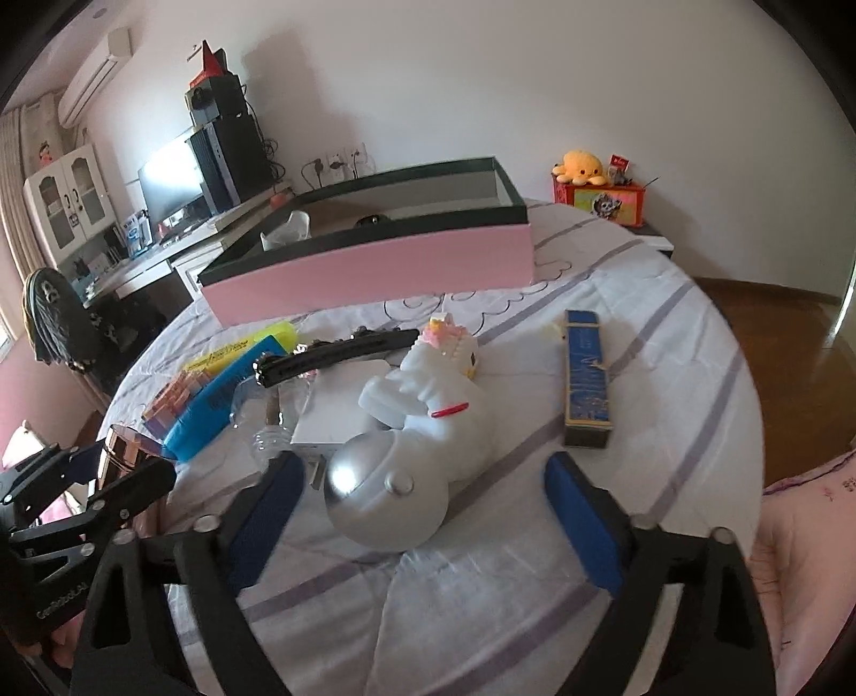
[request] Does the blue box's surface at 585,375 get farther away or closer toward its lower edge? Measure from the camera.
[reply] Closer.
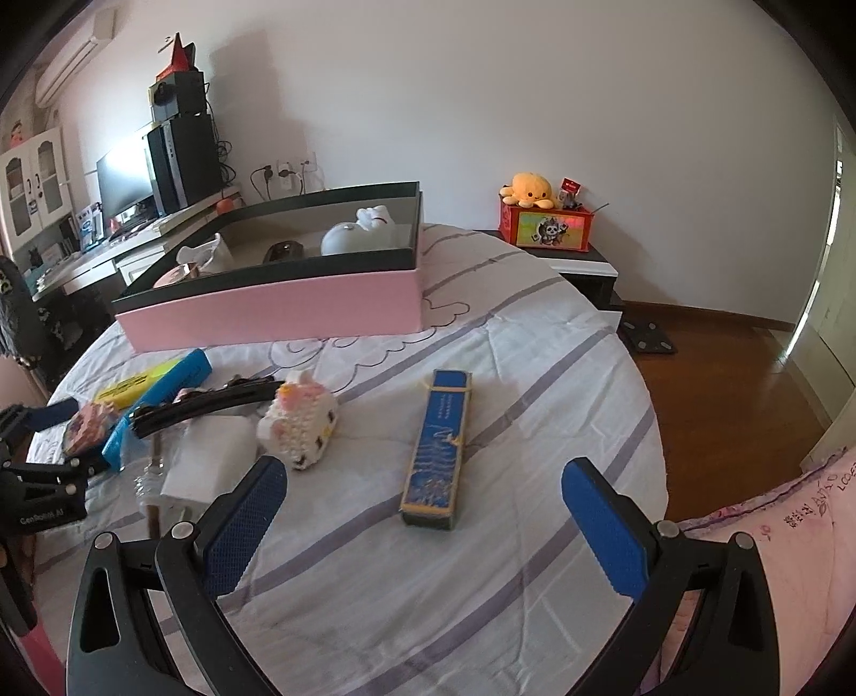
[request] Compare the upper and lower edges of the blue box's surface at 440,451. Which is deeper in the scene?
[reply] The upper edge.
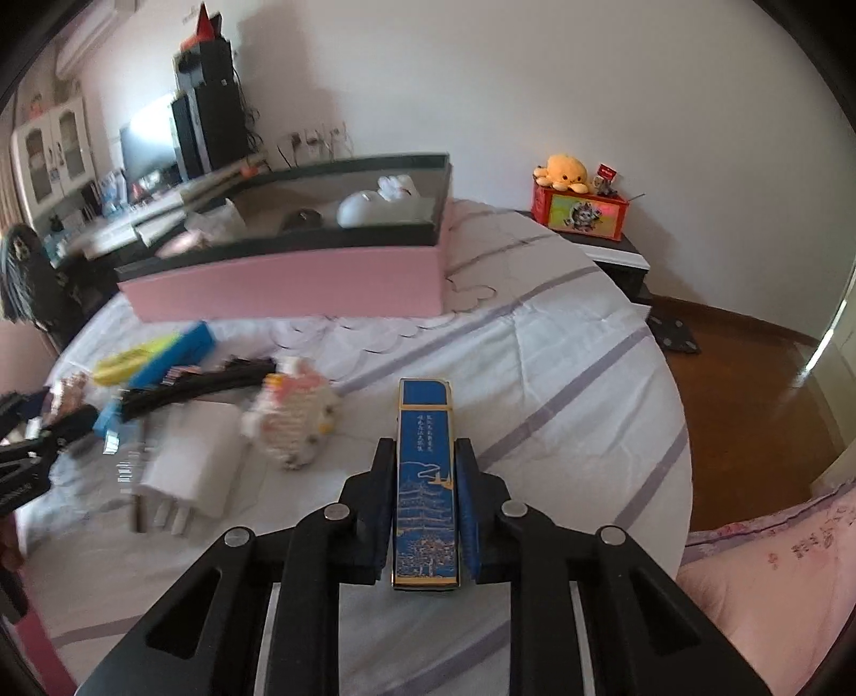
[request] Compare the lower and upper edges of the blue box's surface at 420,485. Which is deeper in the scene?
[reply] The upper edge.
